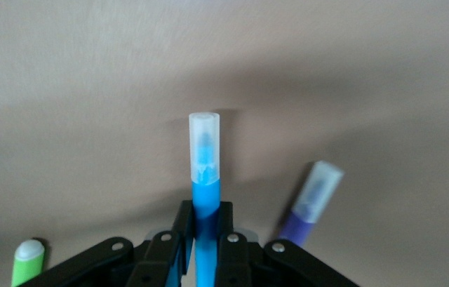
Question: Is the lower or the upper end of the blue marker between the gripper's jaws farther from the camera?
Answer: Lower.

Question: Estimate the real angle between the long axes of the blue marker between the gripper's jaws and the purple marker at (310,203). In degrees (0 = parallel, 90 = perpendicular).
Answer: 23°.

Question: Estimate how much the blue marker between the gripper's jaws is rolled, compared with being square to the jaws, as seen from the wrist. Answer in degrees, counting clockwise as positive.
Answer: 2

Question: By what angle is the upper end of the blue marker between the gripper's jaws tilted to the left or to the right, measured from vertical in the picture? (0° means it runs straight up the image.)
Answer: 0°.

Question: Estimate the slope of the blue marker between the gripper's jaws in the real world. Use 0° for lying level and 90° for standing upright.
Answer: 7°.

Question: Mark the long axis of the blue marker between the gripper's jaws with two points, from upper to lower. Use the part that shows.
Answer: (206,113) and (205,286)

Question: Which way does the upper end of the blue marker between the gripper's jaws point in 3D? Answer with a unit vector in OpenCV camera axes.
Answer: (0.02, -0.98, -0.20)

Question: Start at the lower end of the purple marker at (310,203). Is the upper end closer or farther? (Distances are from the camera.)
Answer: Closer.

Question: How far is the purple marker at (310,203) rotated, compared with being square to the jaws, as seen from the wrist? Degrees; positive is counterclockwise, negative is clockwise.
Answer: -24

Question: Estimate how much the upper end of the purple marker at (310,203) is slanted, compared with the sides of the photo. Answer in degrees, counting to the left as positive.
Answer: -27

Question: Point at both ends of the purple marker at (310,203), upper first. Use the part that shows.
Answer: (330,163) and (289,244)

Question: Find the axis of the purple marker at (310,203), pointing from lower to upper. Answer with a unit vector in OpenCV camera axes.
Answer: (0.40, -0.89, -0.21)

